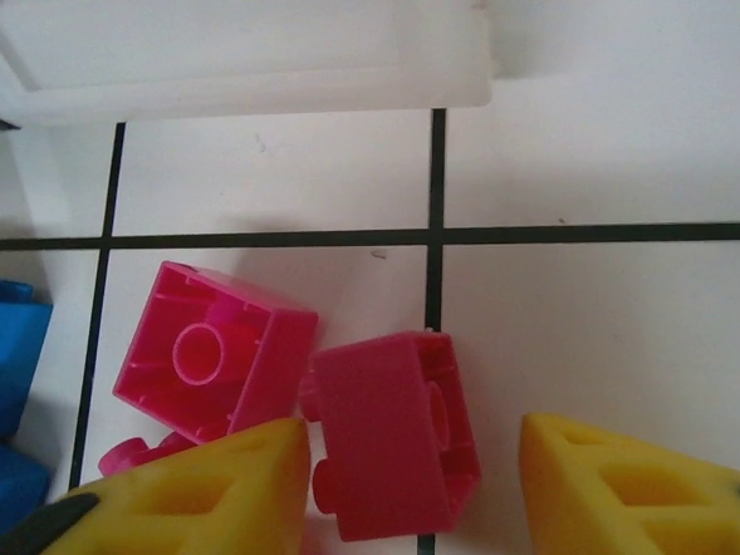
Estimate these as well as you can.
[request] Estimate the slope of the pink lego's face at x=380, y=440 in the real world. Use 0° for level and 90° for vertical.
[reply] 8 degrees.
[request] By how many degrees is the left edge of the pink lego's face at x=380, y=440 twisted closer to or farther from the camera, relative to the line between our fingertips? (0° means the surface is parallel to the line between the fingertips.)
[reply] Farther from the camera by 11 degrees.
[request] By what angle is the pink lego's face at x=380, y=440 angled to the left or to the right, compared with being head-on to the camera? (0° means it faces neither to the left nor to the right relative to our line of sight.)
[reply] To the left by 15 degrees.
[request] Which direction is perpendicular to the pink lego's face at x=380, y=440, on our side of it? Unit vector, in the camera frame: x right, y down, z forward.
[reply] x=-0.27, y=0.01, z=-0.96
